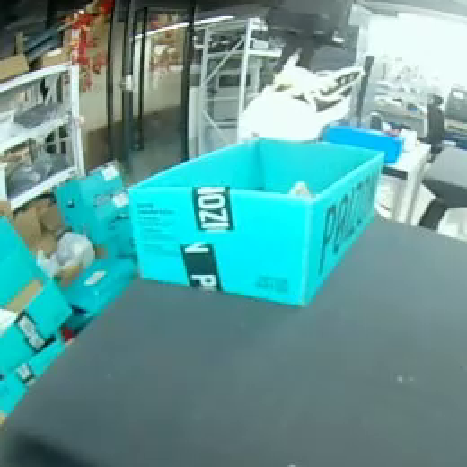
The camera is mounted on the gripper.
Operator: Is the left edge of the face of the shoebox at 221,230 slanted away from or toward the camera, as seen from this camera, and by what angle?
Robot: 32 degrees away.
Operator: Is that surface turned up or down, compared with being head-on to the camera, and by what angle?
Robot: 25 degrees down.
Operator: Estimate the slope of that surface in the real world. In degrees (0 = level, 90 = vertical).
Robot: 90 degrees.
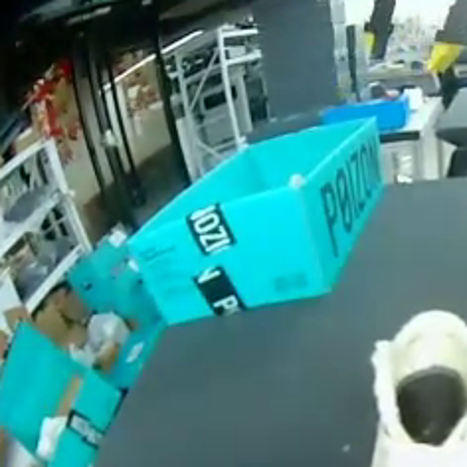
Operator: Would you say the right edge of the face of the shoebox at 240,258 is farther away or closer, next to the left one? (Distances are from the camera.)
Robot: Closer.
